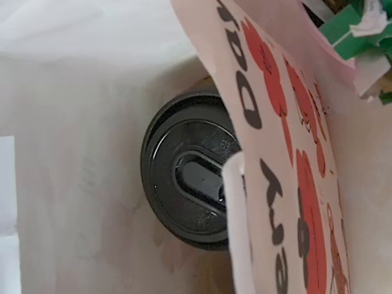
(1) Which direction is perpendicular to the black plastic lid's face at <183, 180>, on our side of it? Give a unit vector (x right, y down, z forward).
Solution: x=-0.29, y=0.09, z=-0.95
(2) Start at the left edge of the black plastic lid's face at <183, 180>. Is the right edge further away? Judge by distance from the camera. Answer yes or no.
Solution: No.
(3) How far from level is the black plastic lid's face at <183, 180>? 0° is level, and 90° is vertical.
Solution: 7 degrees.
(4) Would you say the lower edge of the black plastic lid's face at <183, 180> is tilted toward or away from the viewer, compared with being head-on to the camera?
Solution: Away from the viewer.
